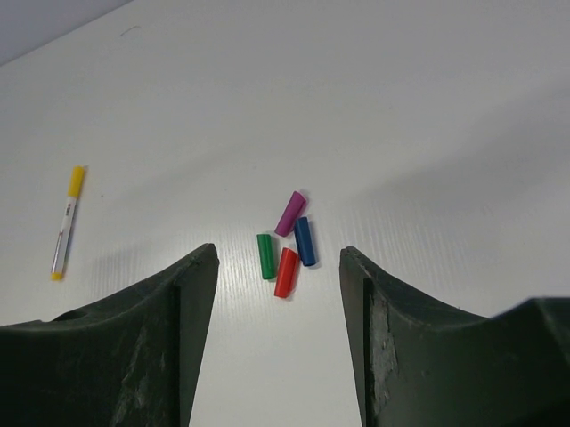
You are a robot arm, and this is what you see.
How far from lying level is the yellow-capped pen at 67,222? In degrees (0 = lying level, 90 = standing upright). 1 deg
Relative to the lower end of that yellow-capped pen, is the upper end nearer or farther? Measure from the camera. farther
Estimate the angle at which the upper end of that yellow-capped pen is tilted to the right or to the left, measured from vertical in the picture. right by 12 deg
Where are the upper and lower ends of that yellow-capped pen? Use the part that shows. 79,166 and 54,279
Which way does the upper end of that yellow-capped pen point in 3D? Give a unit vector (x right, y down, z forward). [-0.01, -0.94, 0.35]
